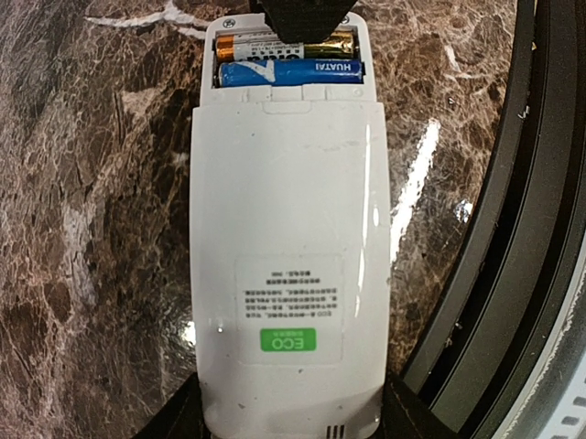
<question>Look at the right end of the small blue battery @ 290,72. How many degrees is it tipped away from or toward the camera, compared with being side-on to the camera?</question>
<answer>toward the camera by 1°</answer>
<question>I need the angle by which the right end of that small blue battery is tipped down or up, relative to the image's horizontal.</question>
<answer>up by 2°</answer>
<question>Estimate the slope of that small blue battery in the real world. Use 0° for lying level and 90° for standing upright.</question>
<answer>0°</answer>
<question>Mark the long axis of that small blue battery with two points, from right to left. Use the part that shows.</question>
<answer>362,72 and 218,77</answer>
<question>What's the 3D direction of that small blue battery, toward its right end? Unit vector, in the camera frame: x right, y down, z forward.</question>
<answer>(1.00, -0.03, -0.02)</answer>
